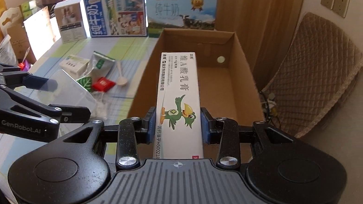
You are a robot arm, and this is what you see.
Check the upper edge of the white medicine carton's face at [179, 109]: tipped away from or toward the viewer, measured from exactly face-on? Away
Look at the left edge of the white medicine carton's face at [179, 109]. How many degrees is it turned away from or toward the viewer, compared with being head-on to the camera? 3 degrees away
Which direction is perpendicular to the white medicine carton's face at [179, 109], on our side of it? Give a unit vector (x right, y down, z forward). (-0.03, -0.54, -0.84)
